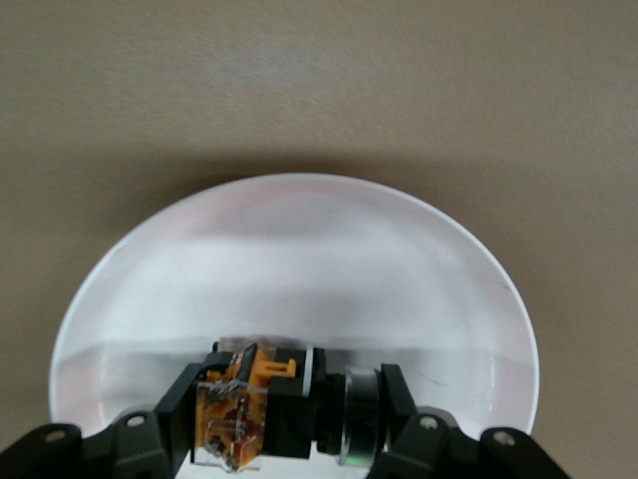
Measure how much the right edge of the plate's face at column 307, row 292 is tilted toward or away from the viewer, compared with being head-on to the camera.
away by 1°
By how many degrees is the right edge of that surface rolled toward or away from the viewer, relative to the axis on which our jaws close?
away by 2°
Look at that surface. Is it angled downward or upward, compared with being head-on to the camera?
down
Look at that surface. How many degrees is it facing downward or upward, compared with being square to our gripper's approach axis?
down by 10°
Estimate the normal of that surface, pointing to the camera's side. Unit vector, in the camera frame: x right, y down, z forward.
(0.04, 0.29, -0.96)
